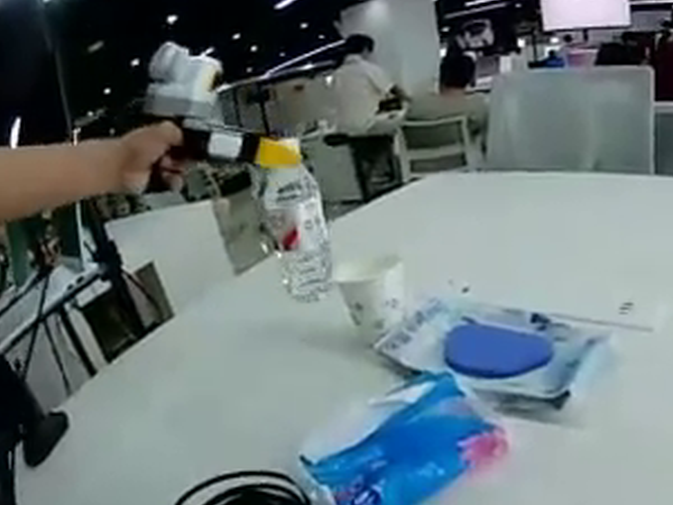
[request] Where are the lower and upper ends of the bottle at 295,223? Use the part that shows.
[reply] 318,298 and 276,147
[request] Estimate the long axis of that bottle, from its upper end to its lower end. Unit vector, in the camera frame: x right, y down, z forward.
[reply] [0.27, 0.92, 0.29]
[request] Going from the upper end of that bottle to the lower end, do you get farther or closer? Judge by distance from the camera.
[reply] farther
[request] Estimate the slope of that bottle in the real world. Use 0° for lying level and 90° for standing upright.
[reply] 90°
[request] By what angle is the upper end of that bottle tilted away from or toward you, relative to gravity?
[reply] 0°
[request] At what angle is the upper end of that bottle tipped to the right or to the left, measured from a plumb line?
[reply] 0°
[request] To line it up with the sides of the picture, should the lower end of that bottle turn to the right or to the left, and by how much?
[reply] turn it to the left by 15°
